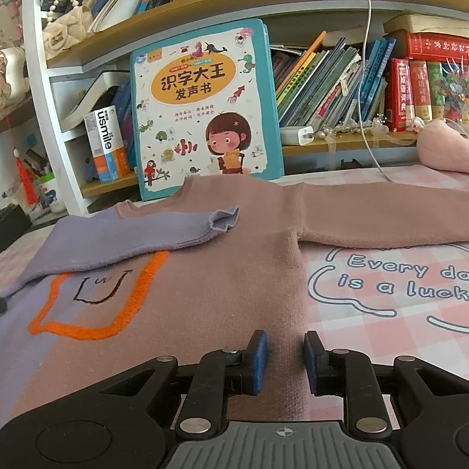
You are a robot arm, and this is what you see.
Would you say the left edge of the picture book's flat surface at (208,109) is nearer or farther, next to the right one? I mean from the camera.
Farther.

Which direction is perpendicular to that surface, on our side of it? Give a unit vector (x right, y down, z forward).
[-0.20, 0.19, -0.96]

